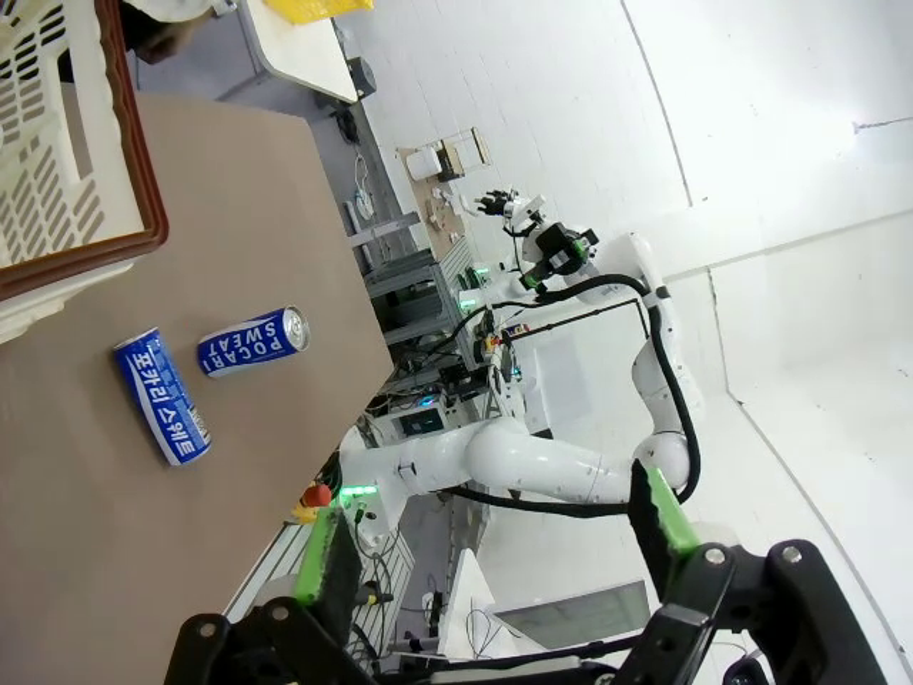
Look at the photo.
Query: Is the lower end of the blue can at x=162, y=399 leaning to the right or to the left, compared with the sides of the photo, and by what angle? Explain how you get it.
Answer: Ends: lower x=191, y=461; upper x=136, y=336
Result: 24 deg right
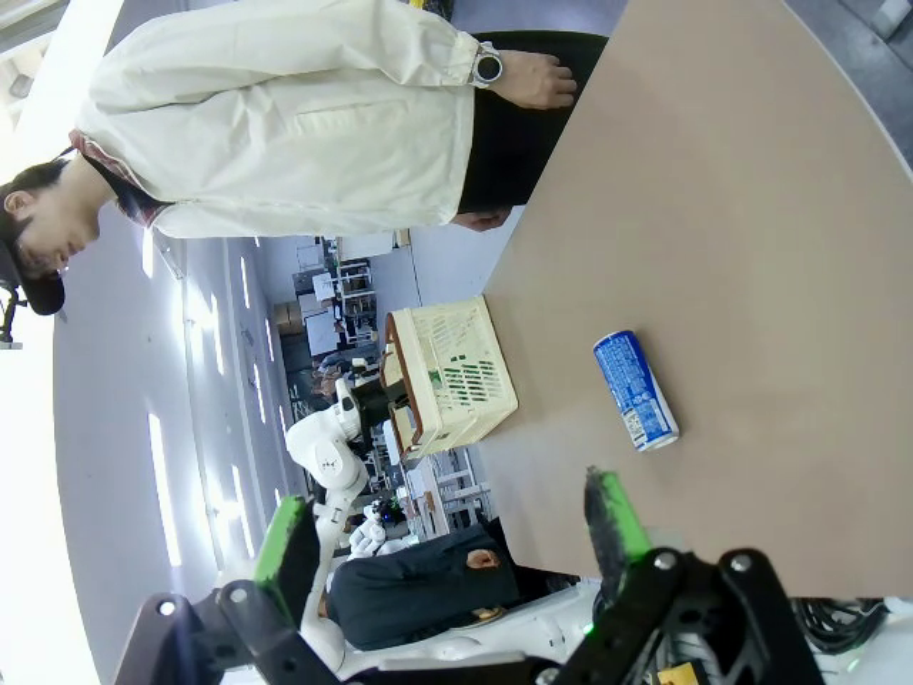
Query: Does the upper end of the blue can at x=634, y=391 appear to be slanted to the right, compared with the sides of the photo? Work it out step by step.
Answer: Ends: upper x=609, y=335; lower x=657, y=447
Result: No
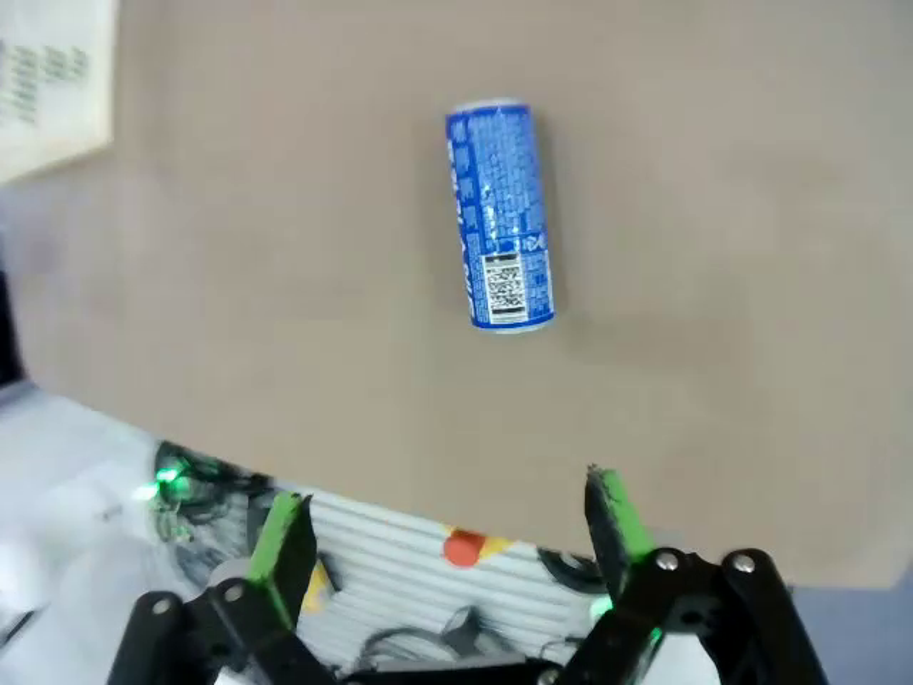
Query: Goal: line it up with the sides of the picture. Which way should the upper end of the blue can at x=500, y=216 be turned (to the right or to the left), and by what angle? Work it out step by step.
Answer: Ends: upper x=489, y=100; lower x=510, y=332
Result: Turn it 5 deg right
